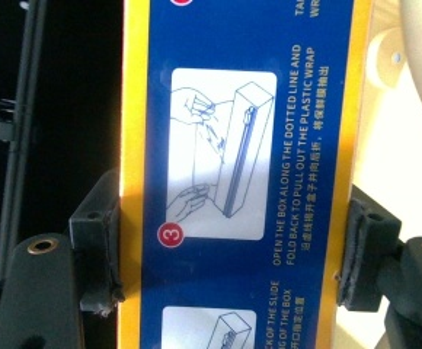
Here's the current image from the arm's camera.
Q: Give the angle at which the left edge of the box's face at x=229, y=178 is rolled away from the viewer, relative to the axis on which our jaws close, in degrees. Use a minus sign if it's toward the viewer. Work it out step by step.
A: Normal (right, down, forward): (0.05, 0.15, -0.99)
Line between the fingertips: (1.00, 0.01, 0.08)
Result: 2
